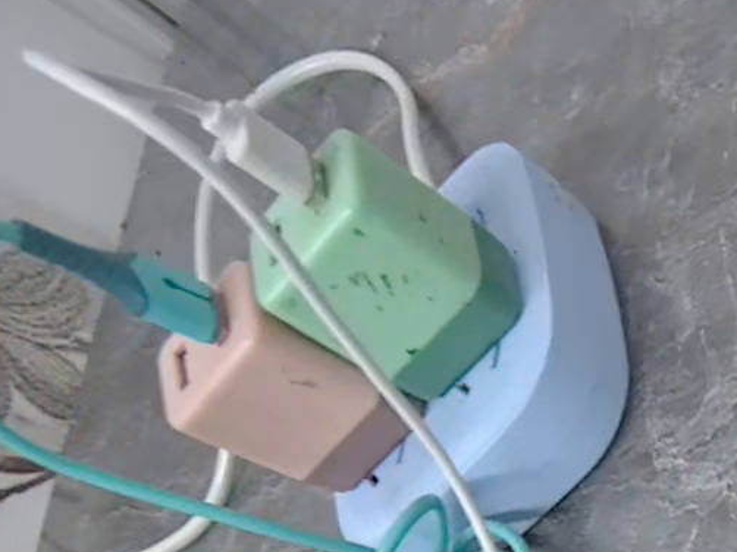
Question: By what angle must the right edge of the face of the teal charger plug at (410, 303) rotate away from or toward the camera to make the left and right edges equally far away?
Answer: turn it 4 degrees toward the camera

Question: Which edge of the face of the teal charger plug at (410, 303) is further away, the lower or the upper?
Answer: lower

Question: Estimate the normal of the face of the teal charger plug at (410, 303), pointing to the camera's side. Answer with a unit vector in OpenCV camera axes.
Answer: (0.03, 0.63, -0.77)

